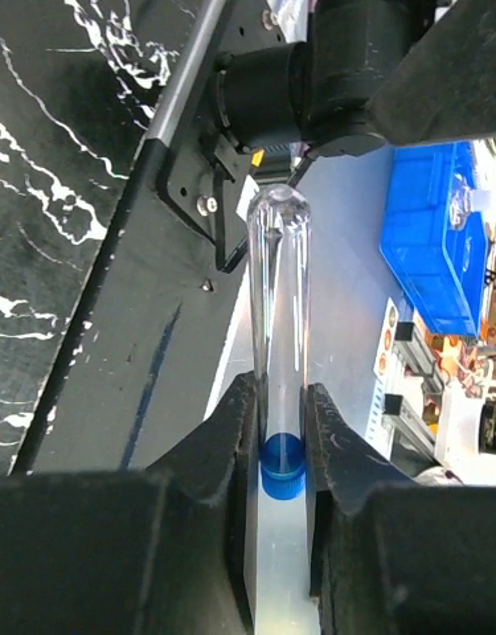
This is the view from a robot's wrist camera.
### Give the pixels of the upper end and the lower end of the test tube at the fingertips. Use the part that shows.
(279, 184) and (282, 499)

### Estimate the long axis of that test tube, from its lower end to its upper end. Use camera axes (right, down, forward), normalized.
(-0.04, -0.86, -0.50)

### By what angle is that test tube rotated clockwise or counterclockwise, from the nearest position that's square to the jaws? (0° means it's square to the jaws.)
Counterclockwise by 1°.

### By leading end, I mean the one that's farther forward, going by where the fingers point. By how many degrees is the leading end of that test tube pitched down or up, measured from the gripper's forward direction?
Up by 71°.

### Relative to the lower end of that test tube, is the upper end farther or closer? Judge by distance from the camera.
Closer.

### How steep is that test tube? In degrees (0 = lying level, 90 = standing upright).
13°.

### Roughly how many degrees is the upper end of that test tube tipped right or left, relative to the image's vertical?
Left by 1°.

